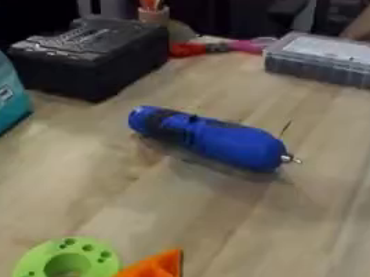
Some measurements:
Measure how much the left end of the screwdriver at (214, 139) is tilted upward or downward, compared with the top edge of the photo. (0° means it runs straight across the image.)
Upward by 17 degrees

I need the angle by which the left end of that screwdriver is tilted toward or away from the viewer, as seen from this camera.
Away from the viewer by 29 degrees

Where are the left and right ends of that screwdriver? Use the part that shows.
(129, 113) and (299, 164)

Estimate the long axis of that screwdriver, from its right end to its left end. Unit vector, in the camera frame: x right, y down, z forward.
[-0.82, -0.25, 0.52]

